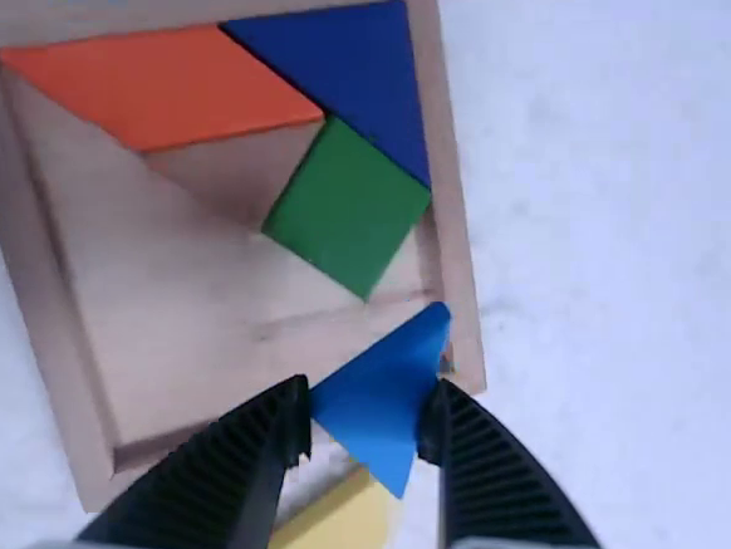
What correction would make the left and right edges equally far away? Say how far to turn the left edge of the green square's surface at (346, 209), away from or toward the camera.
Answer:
Turn it away from the camera by 17°.
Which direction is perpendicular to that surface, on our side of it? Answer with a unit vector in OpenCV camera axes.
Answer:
x=0.33, y=0.17, z=-0.93
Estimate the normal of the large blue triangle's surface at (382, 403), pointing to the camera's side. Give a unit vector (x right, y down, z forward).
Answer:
x=0.13, y=0.31, z=-0.94
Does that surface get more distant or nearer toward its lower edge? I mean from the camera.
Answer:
More distant.
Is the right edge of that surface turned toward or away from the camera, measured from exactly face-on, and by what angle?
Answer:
Away from the camera by 11°.
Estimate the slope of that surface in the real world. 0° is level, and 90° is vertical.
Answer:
15°.
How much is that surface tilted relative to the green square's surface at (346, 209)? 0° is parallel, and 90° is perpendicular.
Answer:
14°.
